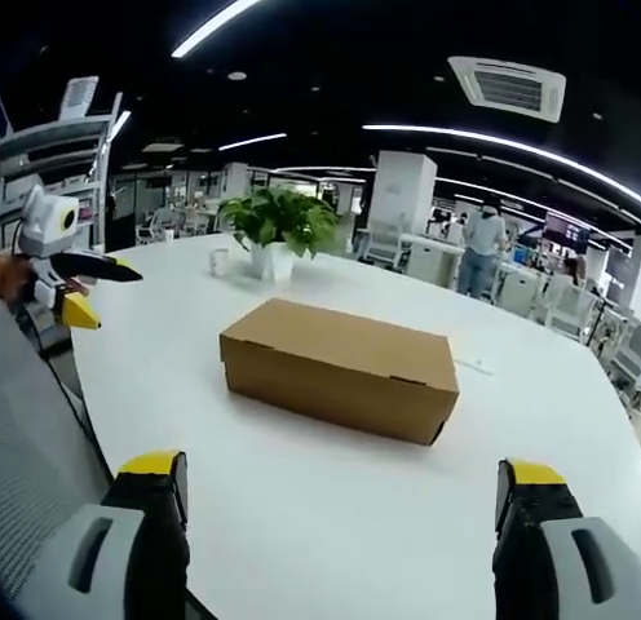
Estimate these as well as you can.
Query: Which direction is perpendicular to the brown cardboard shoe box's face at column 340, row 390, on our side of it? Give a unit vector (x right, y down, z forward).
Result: [-0.32, 0.34, -0.89]
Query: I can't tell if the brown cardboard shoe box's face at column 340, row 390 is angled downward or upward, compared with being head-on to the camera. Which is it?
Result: Downward
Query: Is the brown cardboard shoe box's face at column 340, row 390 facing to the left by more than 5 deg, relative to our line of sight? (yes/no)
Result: Yes
